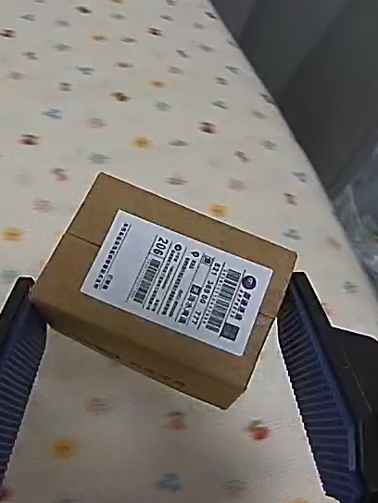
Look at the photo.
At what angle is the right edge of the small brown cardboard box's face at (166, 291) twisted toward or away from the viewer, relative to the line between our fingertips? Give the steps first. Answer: Normal (right, down, forward): x=0.13, y=-0.40, z=-0.91
Line between the fingertips: x=1.00, y=0.00, z=0.07
Result: 4° away
